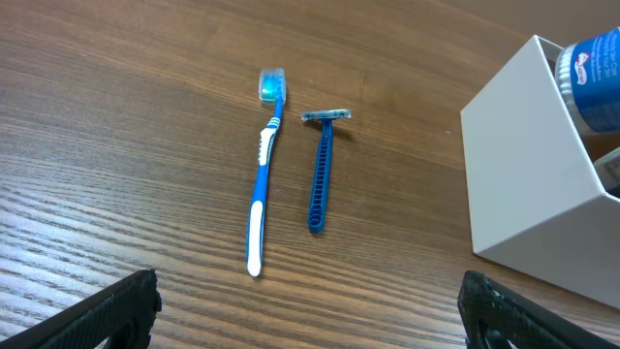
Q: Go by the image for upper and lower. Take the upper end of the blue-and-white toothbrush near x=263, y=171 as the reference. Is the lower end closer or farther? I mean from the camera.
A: closer
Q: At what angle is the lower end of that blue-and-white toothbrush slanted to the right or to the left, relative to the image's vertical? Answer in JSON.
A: {"direction": "left", "degrees": 8}
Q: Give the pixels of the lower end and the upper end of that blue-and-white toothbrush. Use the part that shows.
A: x=248, y=276 and x=279, y=67
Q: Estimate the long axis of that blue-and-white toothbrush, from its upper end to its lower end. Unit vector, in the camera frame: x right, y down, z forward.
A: x=-0.04, y=0.83, z=-0.55
